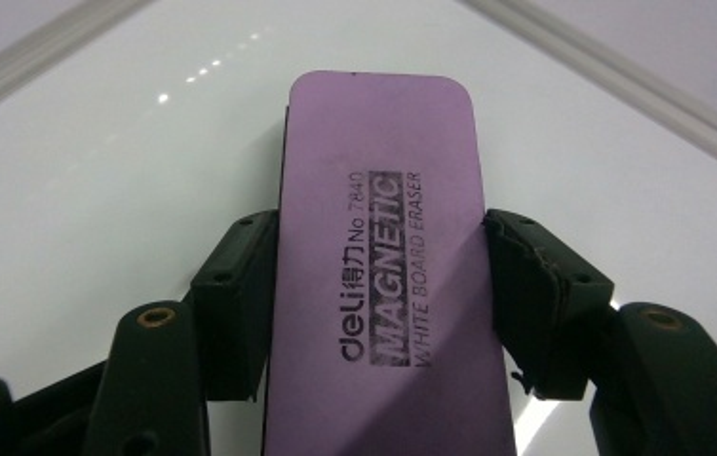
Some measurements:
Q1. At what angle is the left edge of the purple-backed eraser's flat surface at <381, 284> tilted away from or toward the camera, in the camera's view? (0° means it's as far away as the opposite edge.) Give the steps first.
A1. Normal (right, down, forward): [0.08, -0.38, -0.92]
Result: toward the camera by 8 degrees

